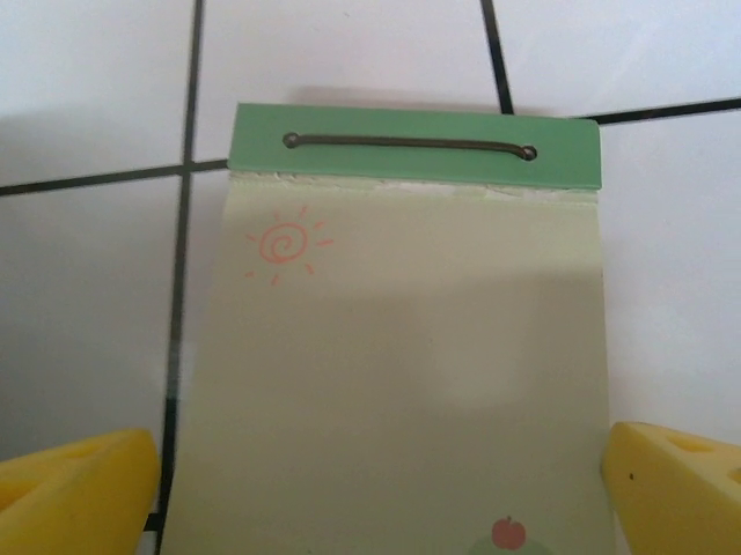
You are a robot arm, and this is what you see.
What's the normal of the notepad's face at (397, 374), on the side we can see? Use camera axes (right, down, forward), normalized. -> [-0.04, -0.32, -0.95]
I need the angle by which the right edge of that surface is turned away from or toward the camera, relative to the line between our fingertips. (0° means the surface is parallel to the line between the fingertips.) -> 1 degree toward the camera.
